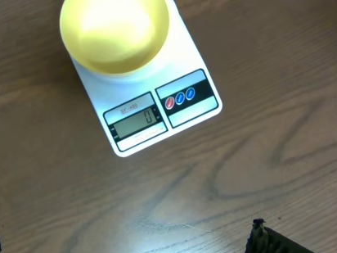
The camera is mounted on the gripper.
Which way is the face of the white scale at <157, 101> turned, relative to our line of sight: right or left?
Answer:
Right
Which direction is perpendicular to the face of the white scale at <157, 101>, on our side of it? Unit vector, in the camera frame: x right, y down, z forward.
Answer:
[0.19, -0.07, -0.98]
